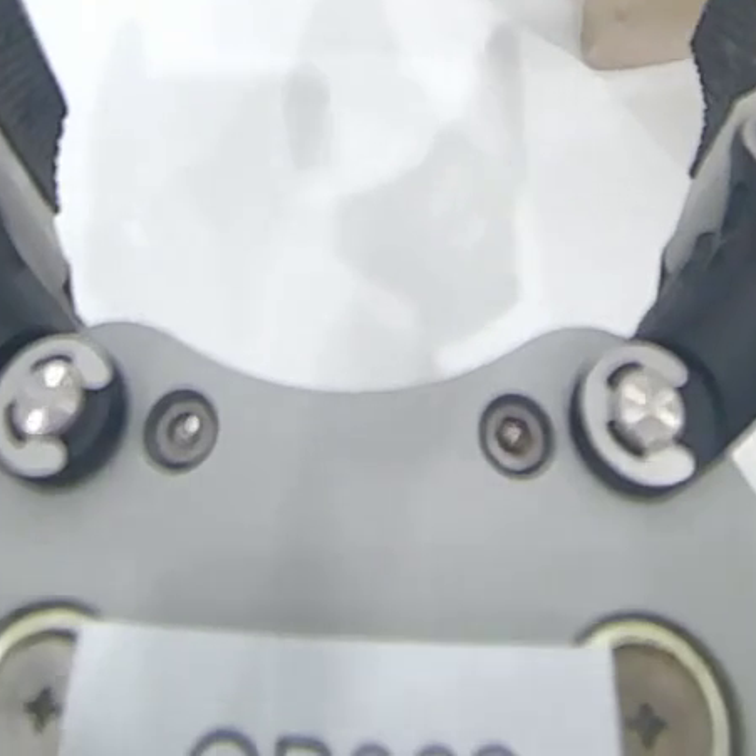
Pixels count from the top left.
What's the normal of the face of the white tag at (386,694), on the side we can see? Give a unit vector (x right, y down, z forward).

[0.06, -0.34, -0.94]

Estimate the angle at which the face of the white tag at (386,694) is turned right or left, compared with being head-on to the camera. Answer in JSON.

{"direction": "right", "degrees": 4}

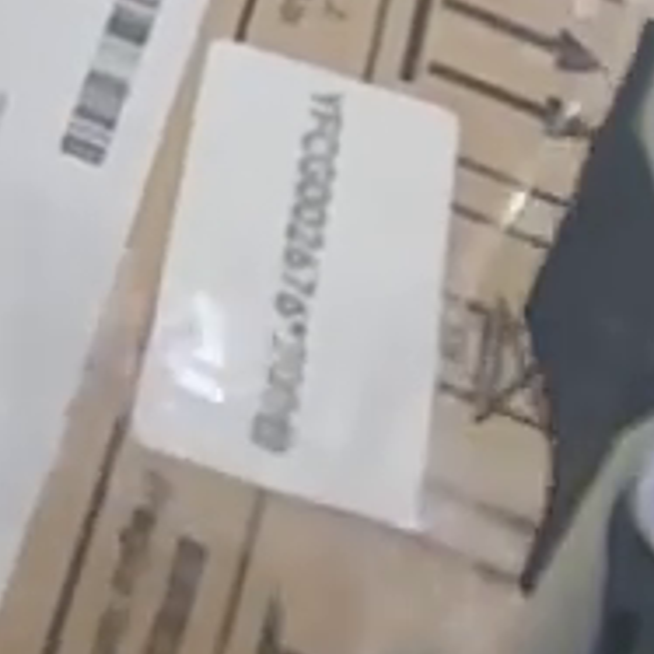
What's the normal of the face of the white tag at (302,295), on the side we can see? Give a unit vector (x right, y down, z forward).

[0.37, -0.36, -0.86]

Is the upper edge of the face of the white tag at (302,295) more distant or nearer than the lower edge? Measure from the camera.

More distant

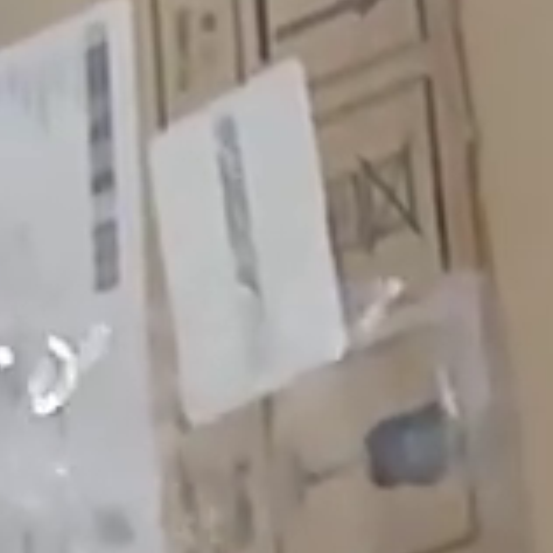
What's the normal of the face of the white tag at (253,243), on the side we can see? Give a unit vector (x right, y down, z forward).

[-0.65, -0.36, -0.67]

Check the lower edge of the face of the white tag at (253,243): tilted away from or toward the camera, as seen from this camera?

Toward

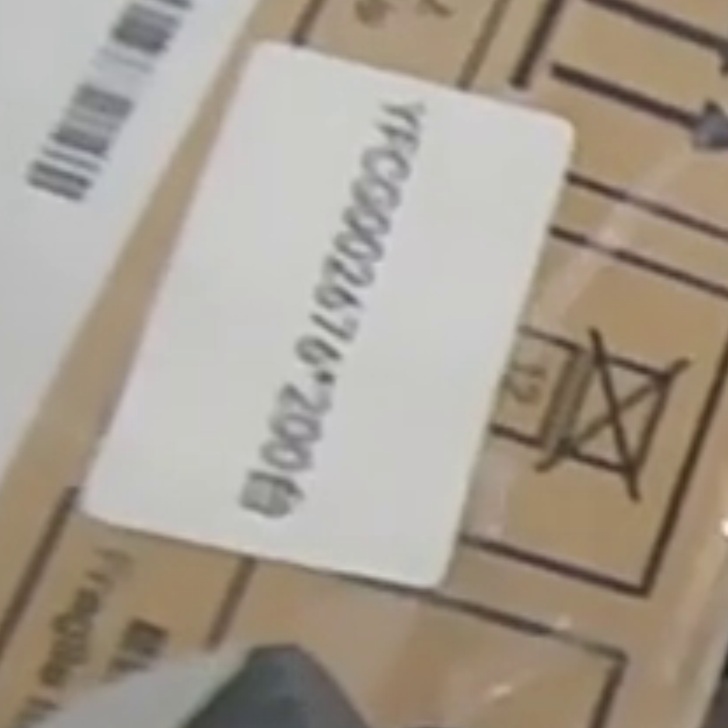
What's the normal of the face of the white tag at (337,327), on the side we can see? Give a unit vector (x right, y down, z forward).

[-0.11, -0.49, -0.86]

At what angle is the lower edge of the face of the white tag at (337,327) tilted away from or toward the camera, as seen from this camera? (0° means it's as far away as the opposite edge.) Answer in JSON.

{"direction": "toward", "degrees": 31}

